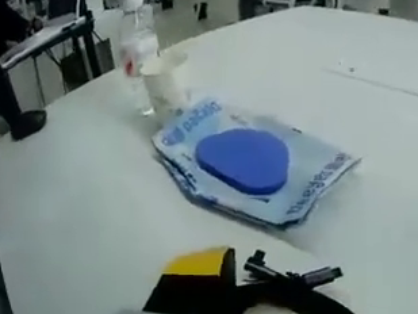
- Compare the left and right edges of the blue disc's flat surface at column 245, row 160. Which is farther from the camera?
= Left
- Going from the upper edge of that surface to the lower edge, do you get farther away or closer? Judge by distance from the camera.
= Closer
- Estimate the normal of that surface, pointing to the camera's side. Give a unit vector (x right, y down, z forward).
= [-0.23, -0.74, -0.63]
